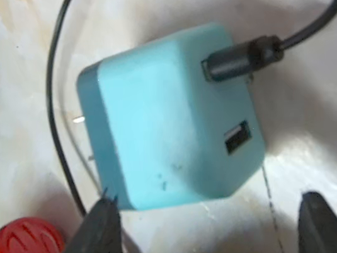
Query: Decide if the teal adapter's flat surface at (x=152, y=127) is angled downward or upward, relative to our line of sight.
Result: Down.
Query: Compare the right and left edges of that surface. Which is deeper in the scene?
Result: Left.
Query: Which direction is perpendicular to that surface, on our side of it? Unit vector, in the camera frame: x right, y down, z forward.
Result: (-0.60, 0.29, -0.75)
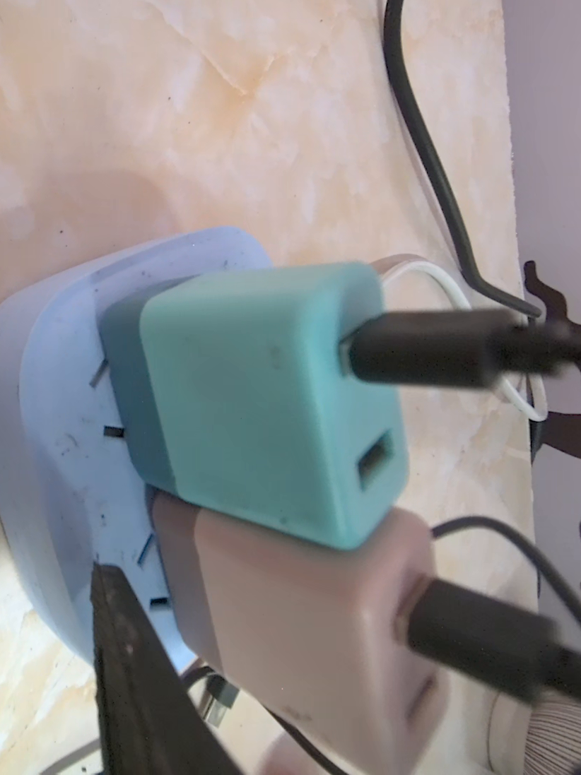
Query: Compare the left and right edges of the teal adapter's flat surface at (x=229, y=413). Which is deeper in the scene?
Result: Left.
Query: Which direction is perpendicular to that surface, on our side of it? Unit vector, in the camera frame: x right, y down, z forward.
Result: (-0.45, 0.38, -0.81)
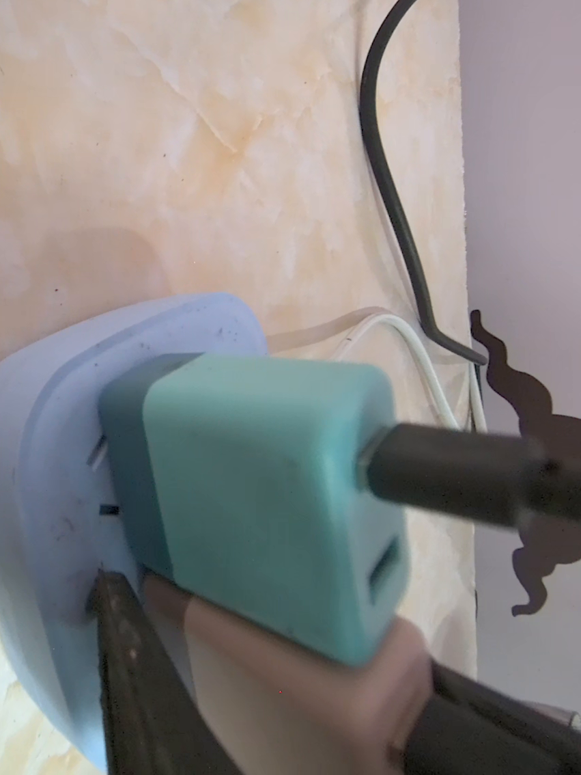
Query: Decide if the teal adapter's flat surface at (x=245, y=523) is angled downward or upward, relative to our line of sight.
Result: Down.
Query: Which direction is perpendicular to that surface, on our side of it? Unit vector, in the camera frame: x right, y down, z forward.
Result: (-0.34, 0.34, -0.87)
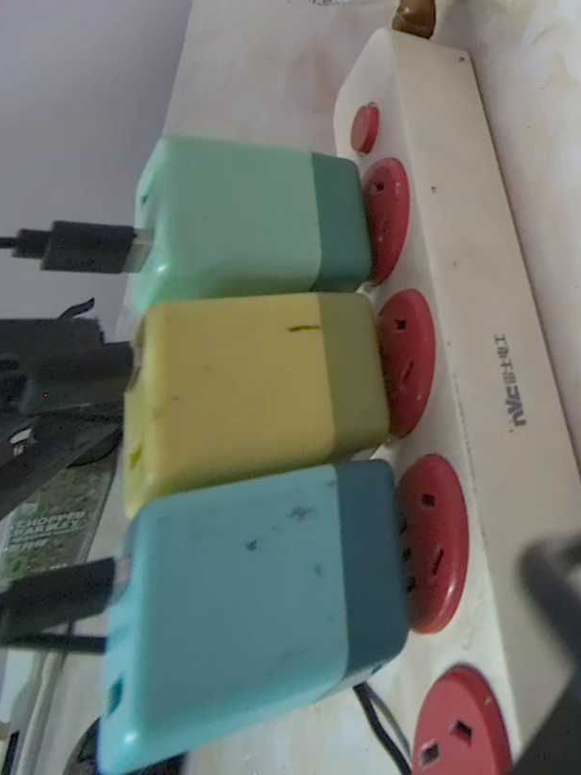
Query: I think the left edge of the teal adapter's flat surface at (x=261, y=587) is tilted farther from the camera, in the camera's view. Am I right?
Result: No.
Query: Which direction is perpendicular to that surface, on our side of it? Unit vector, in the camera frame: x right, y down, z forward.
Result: (0.25, -0.40, -0.88)
